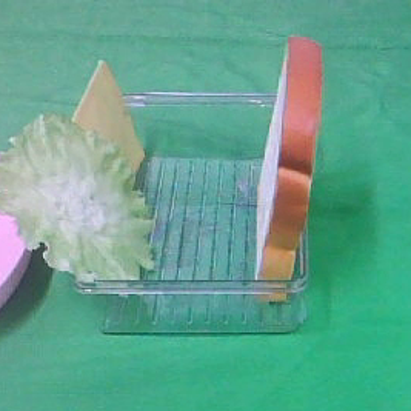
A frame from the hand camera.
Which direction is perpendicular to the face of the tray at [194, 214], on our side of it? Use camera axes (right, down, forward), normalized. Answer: [-0.07, -0.78, -0.63]
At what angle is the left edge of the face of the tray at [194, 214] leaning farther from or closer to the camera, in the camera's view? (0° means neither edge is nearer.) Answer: farther from the camera by 7°
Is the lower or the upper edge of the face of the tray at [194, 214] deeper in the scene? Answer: the upper edge
